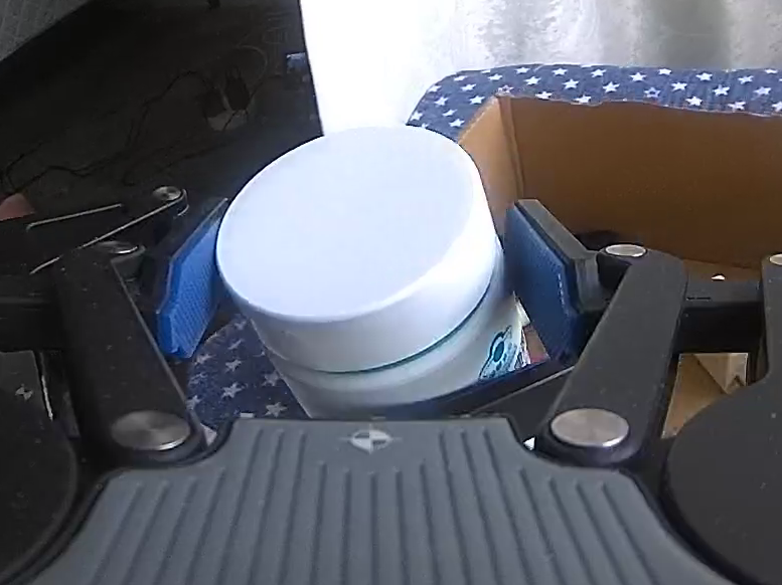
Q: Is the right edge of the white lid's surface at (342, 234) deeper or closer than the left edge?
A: closer
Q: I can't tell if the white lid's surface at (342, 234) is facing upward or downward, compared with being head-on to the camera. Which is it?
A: up
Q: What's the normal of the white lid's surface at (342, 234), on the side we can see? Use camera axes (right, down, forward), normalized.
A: x=-0.21, y=-0.56, z=-0.80
